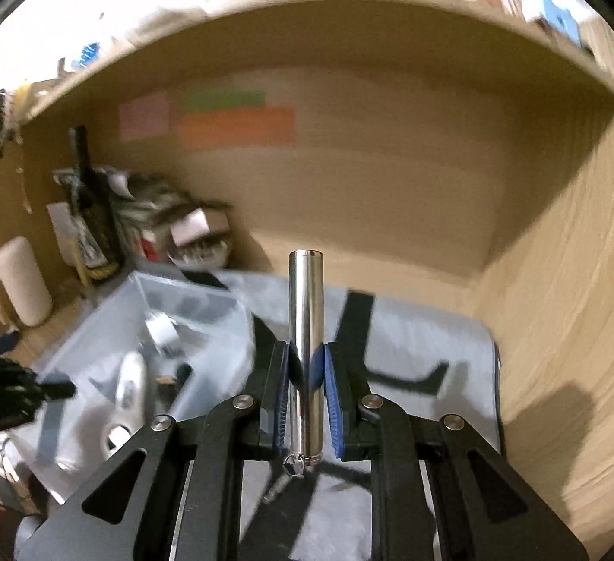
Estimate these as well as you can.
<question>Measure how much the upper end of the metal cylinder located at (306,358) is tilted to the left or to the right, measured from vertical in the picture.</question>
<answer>1° right</answer>
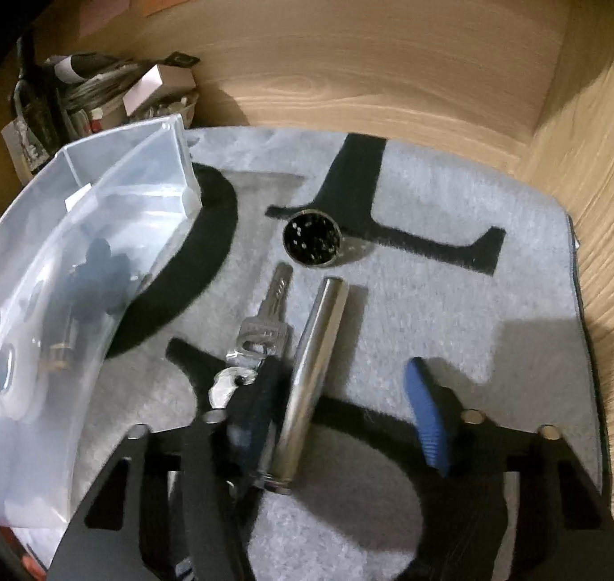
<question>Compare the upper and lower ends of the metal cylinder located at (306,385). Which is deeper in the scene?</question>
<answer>Upper</answer>
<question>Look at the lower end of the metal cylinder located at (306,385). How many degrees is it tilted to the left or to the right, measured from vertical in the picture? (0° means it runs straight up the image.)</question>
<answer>15° left</answer>
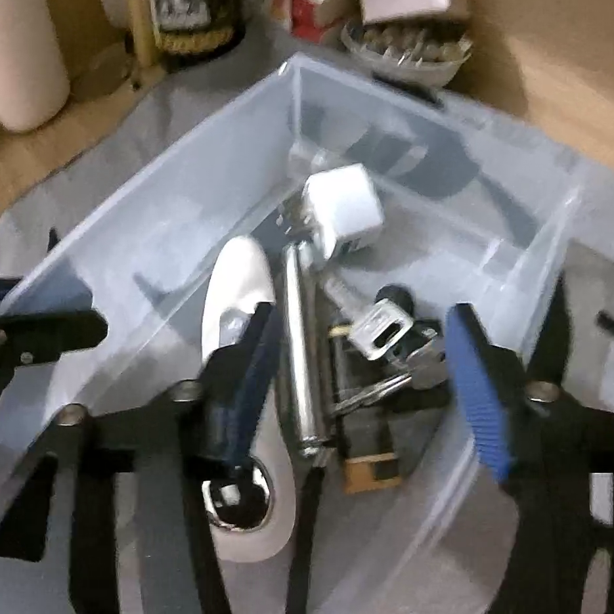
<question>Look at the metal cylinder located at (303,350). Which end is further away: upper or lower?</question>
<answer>Upper</answer>
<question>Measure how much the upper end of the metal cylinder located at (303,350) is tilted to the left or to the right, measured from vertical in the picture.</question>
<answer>5° left</answer>
